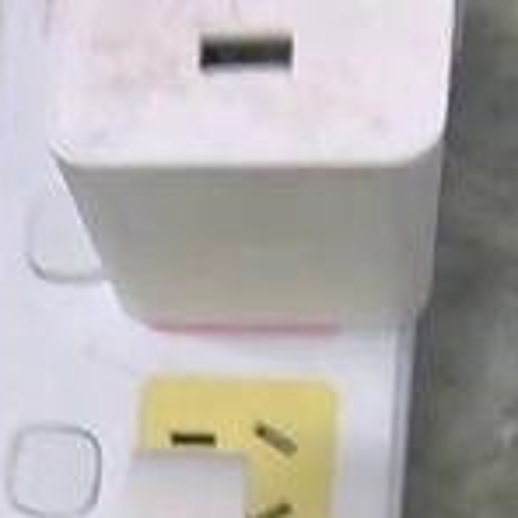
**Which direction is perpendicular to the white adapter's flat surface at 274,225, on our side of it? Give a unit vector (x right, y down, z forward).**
[-0.06, 0.90, -0.44]

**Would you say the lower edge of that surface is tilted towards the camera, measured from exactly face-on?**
no

